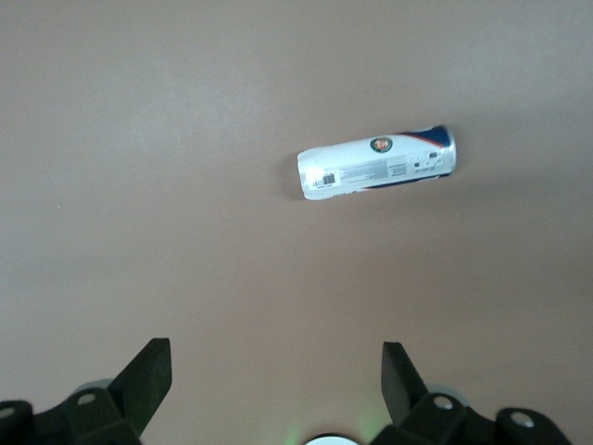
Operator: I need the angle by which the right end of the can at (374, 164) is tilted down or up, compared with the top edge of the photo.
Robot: up by 12 degrees
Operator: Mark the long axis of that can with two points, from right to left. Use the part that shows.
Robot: (456, 147) and (300, 179)
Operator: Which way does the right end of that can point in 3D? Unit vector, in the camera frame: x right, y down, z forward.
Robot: x=0.98, y=-0.19, z=-0.11
